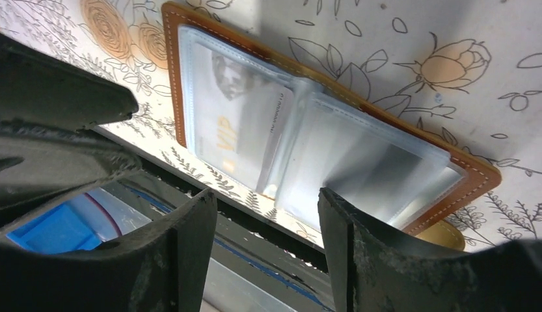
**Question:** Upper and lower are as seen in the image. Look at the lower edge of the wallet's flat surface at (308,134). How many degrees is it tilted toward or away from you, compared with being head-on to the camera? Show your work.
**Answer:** Normal (right, down, forward): (-0.50, 0.60, -0.62)
Result: 37 degrees away

